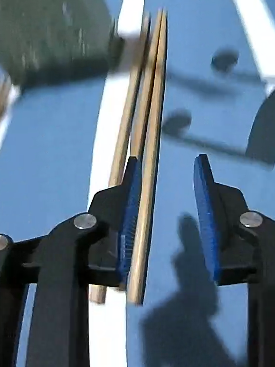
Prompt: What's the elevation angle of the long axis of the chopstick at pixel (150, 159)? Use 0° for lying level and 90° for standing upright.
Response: 1 degree

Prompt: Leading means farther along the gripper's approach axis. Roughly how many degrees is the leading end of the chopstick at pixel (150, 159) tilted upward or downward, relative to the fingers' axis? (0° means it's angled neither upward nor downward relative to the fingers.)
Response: 33 degrees up

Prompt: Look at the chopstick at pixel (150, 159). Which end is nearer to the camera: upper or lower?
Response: lower

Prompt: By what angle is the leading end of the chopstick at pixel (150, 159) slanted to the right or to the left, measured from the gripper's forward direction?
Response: 4 degrees right

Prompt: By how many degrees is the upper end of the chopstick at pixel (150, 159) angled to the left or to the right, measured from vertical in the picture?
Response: 6 degrees right

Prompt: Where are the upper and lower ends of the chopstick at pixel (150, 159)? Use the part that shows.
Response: (166, 11) and (137, 304)

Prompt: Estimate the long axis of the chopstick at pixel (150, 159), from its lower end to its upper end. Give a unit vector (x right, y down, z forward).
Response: (0.11, -0.91, 0.39)

